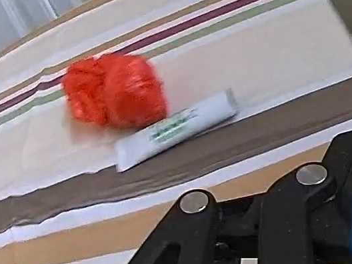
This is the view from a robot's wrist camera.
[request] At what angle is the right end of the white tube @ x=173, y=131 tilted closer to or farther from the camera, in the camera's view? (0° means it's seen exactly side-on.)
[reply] 29 degrees closer.
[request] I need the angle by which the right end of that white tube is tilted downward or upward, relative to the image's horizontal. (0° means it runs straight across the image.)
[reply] 28 degrees up.
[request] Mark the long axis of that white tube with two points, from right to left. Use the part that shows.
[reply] x=235, y=98 and x=113, y=164
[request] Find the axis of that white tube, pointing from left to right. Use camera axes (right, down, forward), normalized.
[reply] (0.78, -0.41, -0.46)
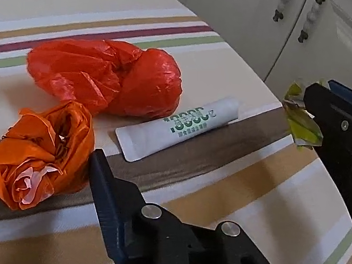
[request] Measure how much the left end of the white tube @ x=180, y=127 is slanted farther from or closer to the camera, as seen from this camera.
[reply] 29 degrees closer.
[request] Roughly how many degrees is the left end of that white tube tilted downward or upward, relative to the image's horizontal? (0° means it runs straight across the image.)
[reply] 21 degrees down.
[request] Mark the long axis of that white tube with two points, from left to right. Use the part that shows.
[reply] x=119, y=149 and x=239, y=103
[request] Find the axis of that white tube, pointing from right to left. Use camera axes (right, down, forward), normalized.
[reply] (-0.84, 0.29, -0.45)
